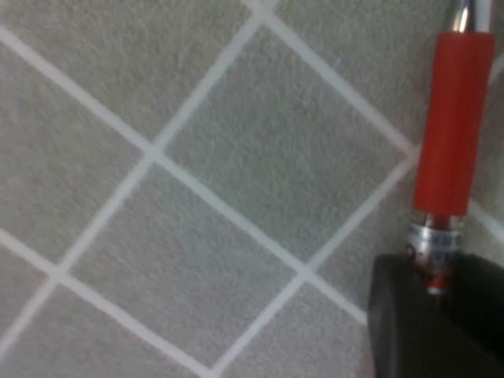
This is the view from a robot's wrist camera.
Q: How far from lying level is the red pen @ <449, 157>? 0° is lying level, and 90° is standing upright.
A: 7°
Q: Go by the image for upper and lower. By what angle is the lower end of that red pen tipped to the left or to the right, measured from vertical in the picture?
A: left by 9°
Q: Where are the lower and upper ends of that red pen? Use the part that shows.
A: <425, 303> and <474, 0>
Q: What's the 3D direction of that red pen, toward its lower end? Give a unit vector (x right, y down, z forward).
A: x=-0.09, y=0.98, z=0.15
